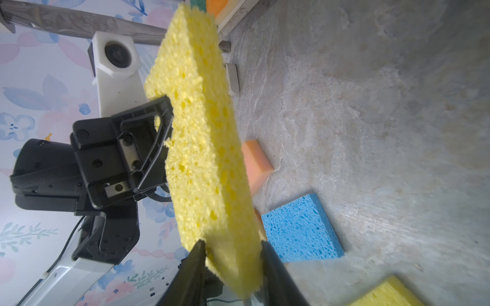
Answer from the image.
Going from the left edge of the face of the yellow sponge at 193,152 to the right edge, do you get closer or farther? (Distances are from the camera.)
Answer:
closer
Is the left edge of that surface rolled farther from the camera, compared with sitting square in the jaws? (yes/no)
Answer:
yes
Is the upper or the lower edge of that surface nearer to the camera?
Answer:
upper
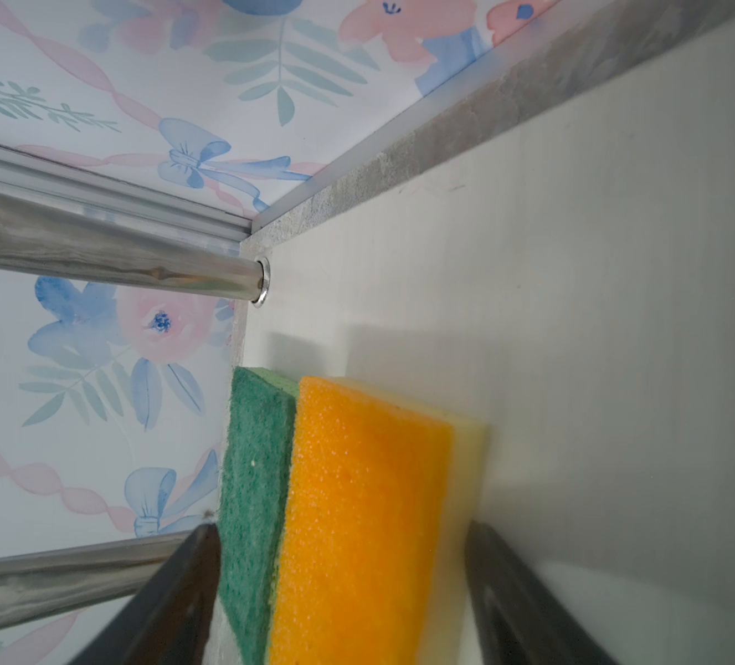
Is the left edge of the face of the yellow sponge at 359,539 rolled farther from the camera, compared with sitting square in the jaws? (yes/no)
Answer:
yes
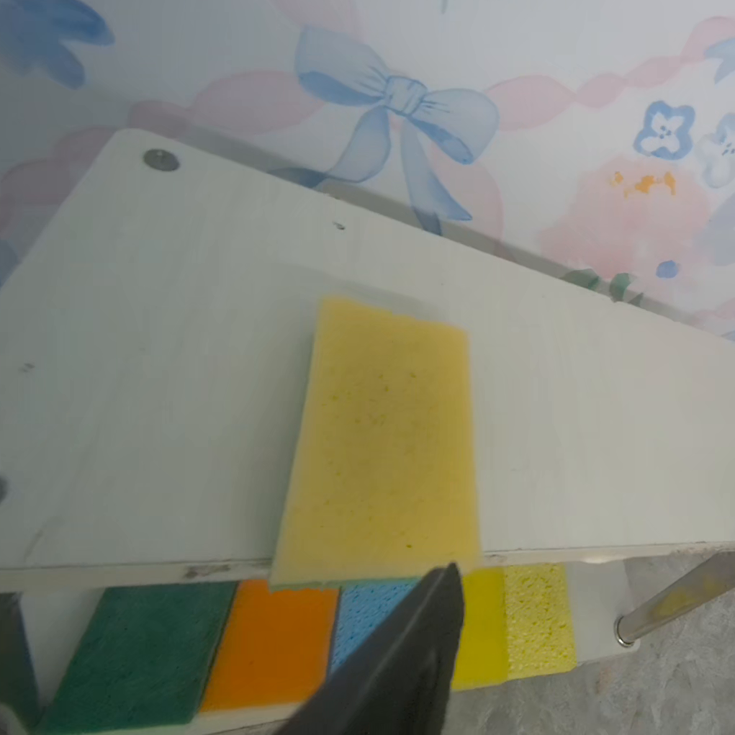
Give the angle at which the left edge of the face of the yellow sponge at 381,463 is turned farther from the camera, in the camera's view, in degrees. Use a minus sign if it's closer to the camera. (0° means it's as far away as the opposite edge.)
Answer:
-18
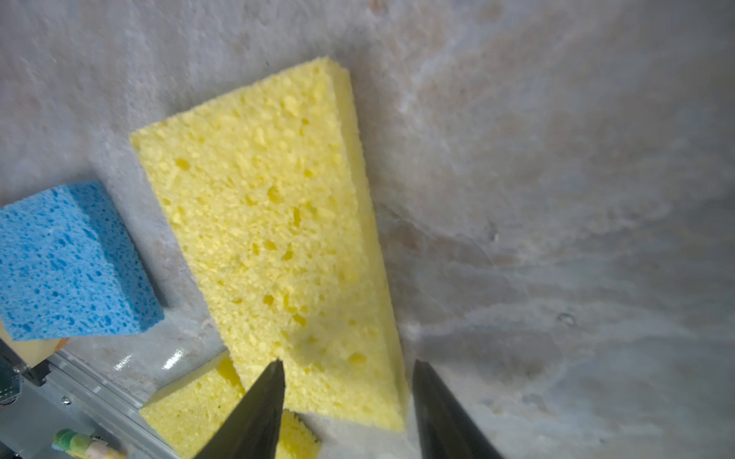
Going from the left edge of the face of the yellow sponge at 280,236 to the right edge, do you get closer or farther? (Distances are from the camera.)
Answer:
closer
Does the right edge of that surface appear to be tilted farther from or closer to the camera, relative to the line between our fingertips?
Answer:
closer
